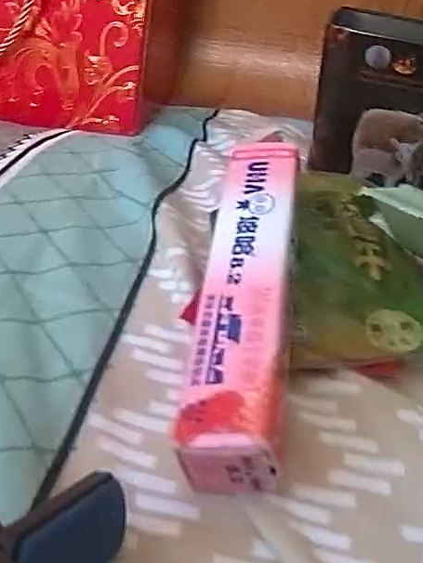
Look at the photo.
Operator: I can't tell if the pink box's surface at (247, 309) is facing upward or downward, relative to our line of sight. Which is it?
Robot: Upward
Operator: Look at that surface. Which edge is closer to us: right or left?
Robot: The right edge
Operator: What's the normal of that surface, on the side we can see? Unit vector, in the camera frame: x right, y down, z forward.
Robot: x=-0.20, y=-0.69, z=-0.69
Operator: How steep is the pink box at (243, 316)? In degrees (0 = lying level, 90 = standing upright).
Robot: 16°
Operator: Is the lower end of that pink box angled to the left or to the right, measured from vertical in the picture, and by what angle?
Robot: 8° to the left
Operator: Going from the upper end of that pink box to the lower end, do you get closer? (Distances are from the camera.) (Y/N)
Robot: Y
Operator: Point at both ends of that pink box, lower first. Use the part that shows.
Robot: (221, 493) and (271, 141)
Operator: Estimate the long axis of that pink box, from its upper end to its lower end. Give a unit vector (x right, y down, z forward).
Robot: x=-0.14, y=0.72, z=-0.68
